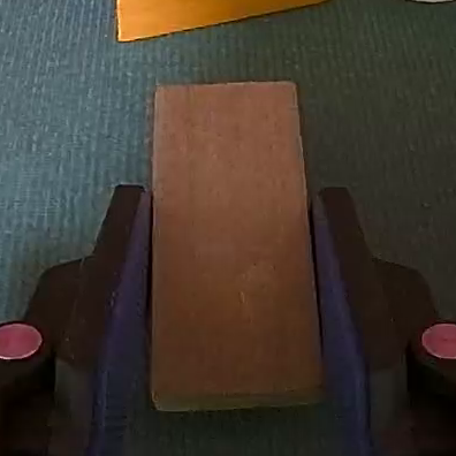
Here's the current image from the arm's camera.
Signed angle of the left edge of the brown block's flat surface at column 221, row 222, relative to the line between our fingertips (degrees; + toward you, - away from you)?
0
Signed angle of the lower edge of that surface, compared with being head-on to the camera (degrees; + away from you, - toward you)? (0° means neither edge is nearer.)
-23
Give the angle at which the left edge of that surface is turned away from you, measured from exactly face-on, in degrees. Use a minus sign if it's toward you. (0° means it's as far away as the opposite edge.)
0
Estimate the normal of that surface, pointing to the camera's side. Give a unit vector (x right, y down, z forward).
[0.01, -0.38, -0.92]
